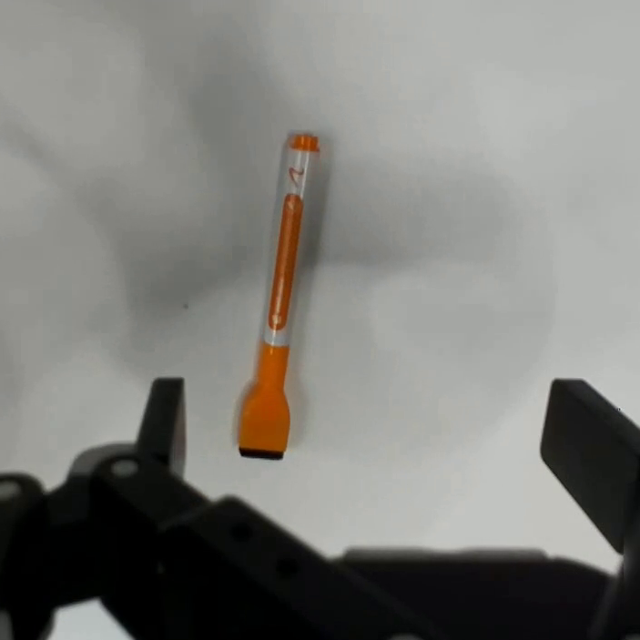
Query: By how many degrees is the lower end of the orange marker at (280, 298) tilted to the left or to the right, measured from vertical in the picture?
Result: to the left by 7 deg
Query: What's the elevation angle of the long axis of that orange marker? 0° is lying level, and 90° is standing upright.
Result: 2 deg
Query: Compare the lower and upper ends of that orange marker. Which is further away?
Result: the lower end
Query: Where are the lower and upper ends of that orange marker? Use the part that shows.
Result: (260, 458) and (301, 133)
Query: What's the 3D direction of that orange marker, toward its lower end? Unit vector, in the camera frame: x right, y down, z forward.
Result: [-0.14, 0.96, 0.23]
